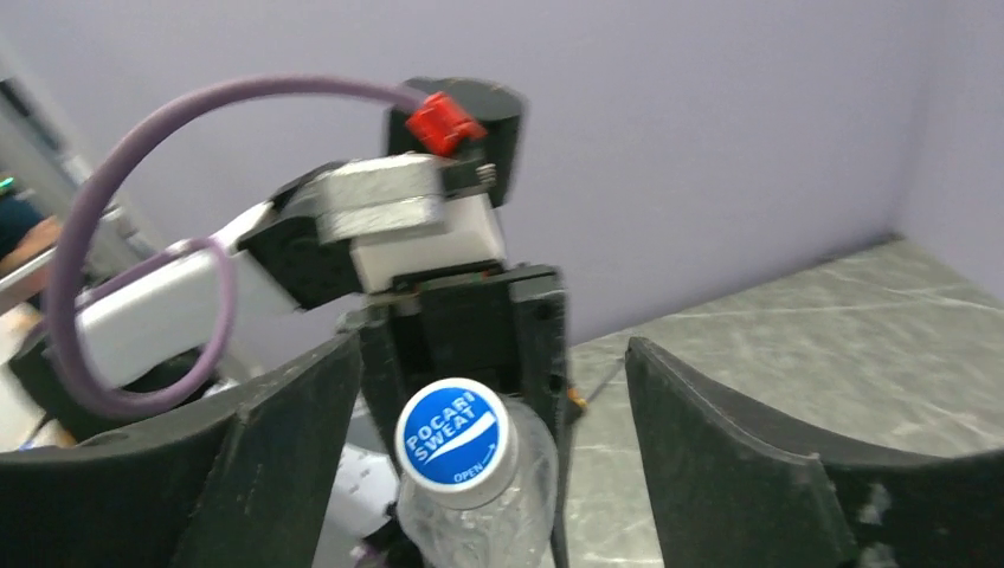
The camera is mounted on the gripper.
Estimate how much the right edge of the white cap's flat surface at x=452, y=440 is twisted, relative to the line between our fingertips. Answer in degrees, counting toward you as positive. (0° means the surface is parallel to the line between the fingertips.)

4

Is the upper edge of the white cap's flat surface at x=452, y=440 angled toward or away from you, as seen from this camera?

Away from me.

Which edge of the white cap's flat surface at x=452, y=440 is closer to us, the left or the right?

The right edge.

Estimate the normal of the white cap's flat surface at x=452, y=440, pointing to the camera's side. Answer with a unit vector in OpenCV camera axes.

[-0.09, -0.43, -0.90]

